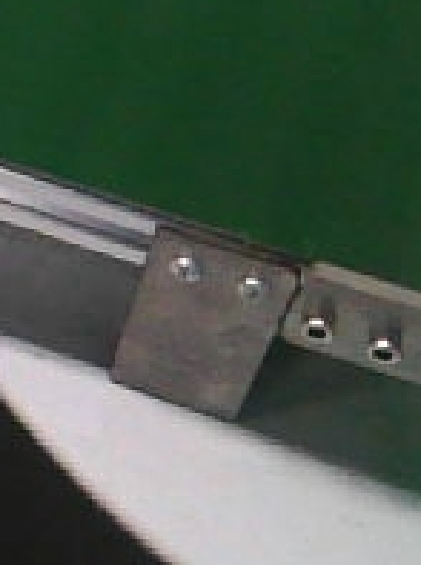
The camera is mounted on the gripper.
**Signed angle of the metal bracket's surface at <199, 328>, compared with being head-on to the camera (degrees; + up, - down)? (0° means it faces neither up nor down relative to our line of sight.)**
-55

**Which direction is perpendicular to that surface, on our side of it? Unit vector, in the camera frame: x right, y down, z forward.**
(-0.17, 0.79, -0.59)

